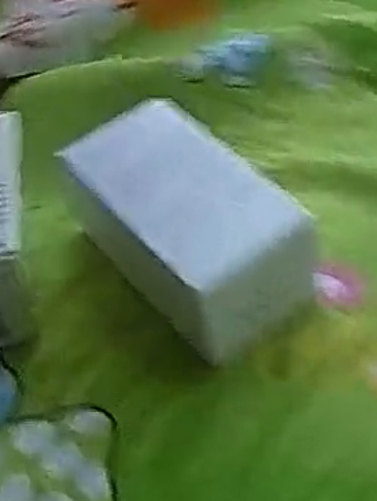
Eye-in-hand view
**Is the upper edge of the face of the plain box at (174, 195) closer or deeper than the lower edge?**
deeper

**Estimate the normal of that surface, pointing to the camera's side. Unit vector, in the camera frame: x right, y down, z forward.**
[-0.20, -0.67, -0.72]

